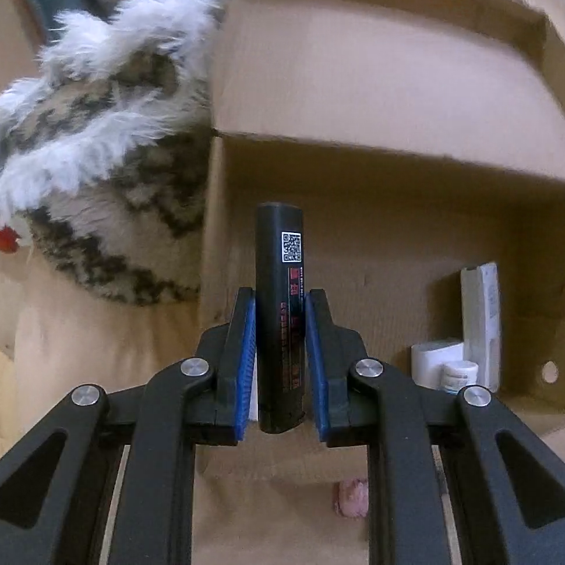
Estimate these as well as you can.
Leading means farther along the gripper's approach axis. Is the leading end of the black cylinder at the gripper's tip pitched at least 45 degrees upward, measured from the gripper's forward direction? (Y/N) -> Y
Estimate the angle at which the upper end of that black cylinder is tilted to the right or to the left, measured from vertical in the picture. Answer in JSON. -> {"direction": "left", "degrees": 1}
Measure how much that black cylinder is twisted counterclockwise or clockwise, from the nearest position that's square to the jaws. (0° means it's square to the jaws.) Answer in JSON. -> {"direction": "CCW", "degrees": 1}
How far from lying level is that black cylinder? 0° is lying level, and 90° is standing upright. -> 21 degrees
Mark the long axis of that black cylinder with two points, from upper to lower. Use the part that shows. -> (278, 202) and (281, 434)
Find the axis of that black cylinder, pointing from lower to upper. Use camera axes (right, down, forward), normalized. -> x=-0.02, y=-1.00, z=-0.05
